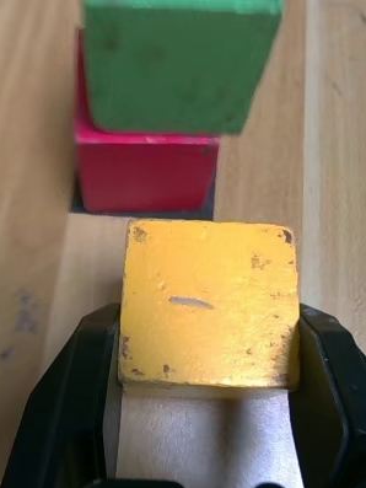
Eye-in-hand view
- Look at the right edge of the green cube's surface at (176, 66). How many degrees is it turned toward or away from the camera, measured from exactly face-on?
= 3° away
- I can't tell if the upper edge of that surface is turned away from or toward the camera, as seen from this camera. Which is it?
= toward
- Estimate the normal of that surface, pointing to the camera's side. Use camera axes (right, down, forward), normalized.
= (0.04, 0.90, -0.43)
